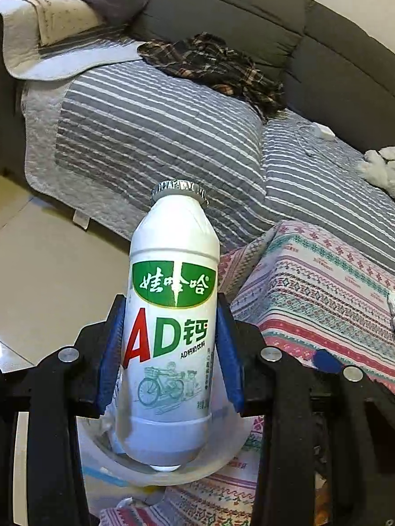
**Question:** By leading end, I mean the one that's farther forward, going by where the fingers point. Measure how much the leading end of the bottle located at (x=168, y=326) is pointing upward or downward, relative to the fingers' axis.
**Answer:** Upward by 59 degrees.

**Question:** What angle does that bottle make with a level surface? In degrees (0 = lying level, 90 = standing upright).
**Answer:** 24 degrees.

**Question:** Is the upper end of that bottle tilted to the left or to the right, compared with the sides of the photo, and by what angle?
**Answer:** To the right by 5 degrees.

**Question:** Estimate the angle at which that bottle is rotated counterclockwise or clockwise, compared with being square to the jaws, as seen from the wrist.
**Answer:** Clockwise by 6 degrees.

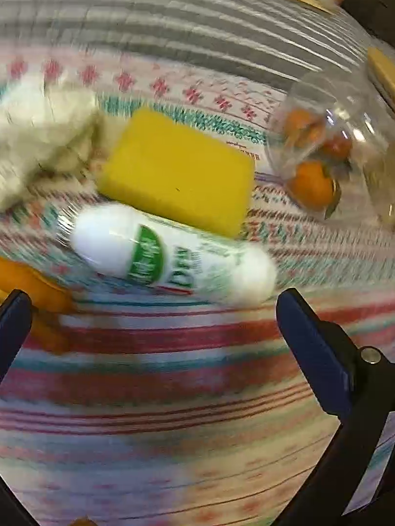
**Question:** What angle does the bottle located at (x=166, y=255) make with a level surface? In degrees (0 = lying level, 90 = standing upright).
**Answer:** 8 degrees.

